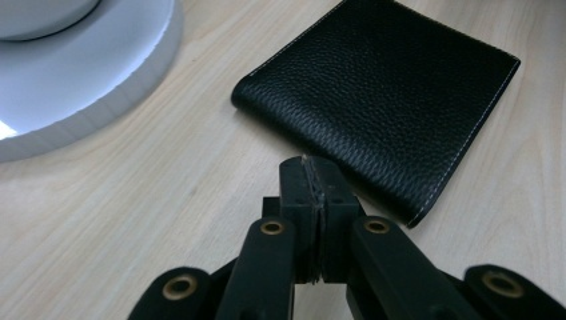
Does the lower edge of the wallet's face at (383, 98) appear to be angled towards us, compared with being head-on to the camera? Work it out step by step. Normal (right, down, forward): (0.00, -0.44, -0.90)
Result: yep
